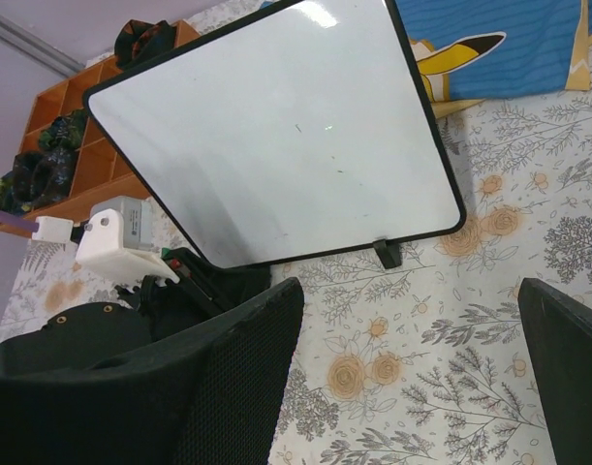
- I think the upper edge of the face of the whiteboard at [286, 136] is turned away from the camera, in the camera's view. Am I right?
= No
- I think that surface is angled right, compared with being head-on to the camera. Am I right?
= No
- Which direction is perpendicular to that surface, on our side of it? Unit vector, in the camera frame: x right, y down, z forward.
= x=-0.36, y=0.59, z=-0.72
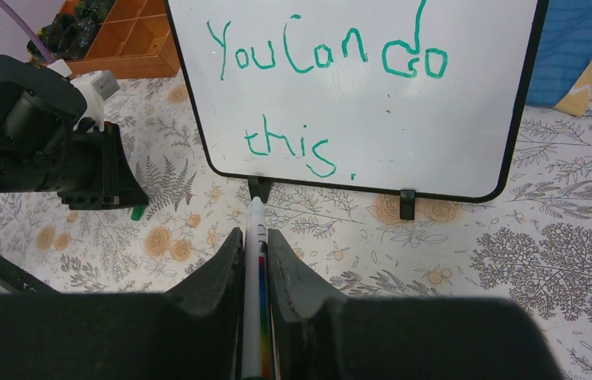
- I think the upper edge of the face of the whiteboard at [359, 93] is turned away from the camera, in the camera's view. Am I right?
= No
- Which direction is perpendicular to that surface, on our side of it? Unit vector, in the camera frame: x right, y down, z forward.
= x=-0.38, y=0.53, z=-0.76
